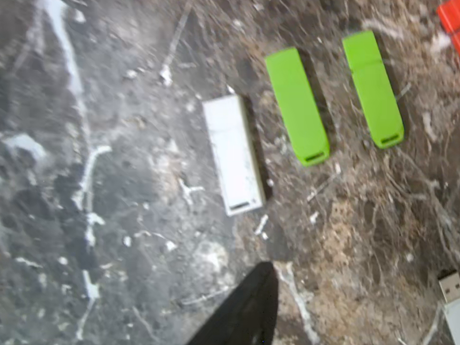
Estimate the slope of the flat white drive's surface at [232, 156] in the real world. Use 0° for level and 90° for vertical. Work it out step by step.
Normal (right, down, forward): (-0.34, 0.13, -0.93)
Up: (-0.32, 0.14, -0.94)
Result: 2°
